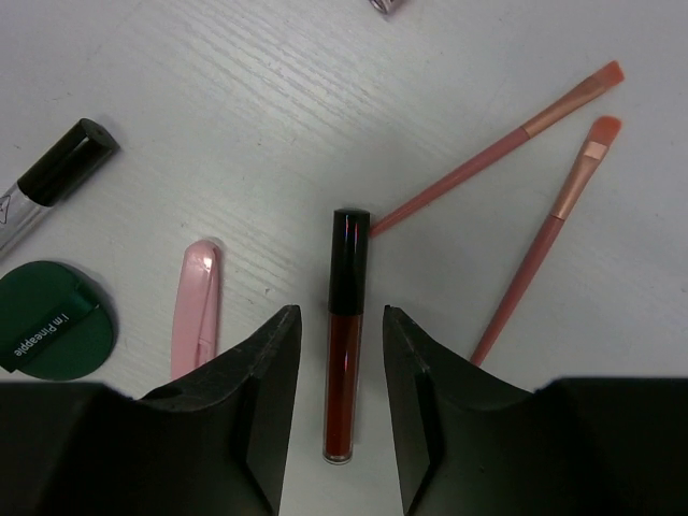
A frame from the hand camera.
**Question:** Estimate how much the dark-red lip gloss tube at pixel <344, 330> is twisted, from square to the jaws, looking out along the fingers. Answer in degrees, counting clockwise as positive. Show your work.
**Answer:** Ends: upper <352, 209>; lower <336, 463>
Axis, lower to upper (right, down, forward): (0.06, -0.96, -0.27)
Fingers: (0.00, -0.76, 0.65)
Result: 5

